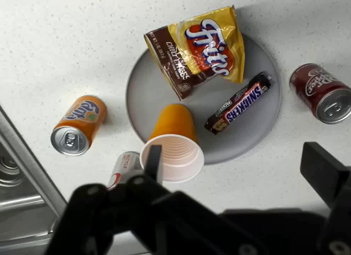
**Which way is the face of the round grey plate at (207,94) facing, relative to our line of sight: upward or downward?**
downward

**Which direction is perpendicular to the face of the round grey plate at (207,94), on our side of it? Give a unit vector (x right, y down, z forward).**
[-0.02, 0.53, -0.85]

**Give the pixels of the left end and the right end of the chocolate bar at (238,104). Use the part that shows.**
(209,131) and (269,75)

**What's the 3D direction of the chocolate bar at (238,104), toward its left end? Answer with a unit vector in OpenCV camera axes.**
[-0.63, 0.65, 0.43]

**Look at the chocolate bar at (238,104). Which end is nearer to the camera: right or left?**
the right end

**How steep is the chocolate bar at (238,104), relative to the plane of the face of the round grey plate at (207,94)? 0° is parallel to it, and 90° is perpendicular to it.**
1 degree

